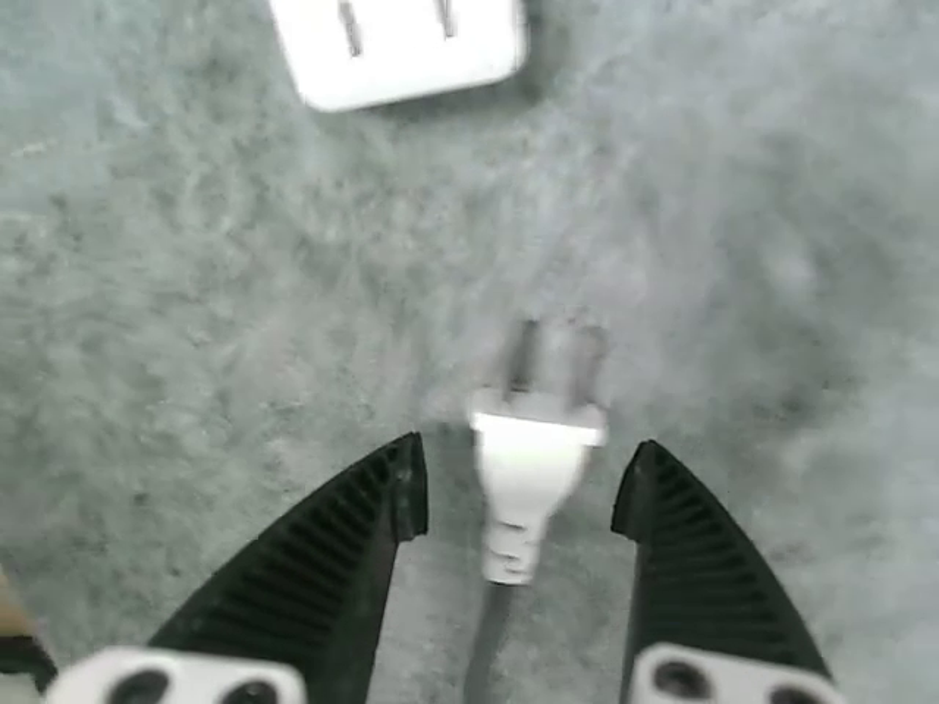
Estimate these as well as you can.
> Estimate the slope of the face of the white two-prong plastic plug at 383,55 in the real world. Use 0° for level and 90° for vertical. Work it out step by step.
Normal (right, down, forward): [0.04, 0.46, -0.89]
Up: [0.03, 0.42, -0.91]
Result: 3°
